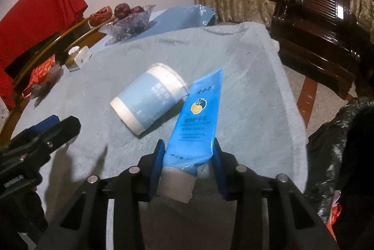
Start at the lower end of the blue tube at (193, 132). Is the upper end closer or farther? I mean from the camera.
farther
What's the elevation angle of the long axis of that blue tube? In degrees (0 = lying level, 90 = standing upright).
1 degree
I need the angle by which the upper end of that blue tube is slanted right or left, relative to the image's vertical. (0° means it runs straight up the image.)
18 degrees right
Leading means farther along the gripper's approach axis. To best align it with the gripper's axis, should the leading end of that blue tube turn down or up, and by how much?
turn it 39 degrees down
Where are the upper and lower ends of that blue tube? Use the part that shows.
(213, 65) and (171, 198)
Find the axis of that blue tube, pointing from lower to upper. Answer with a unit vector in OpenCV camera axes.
[0.29, -0.84, 0.45]
